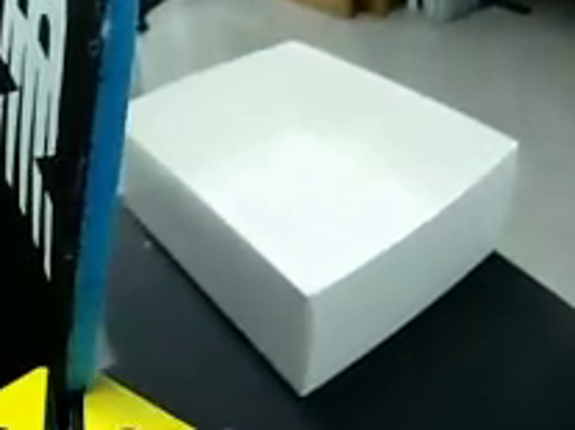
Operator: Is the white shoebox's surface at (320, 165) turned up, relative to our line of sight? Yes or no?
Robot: yes
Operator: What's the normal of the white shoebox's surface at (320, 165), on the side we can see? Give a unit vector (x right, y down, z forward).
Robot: [-0.01, -0.77, -0.63]
